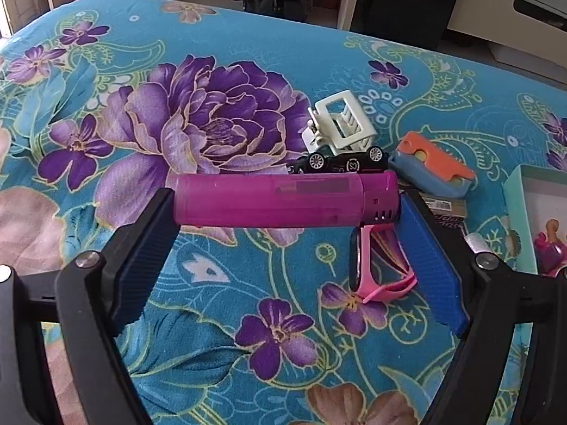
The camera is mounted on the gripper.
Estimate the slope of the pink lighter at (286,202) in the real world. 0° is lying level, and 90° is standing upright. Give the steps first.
Ends: left (174,201); right (398,196)
Axis, right to left (right, down, forward): x=-1.00, y=0.02, z=-0.07
Up: x=0.11, y=-0.50, z=-0.86
Result: 3 degrees
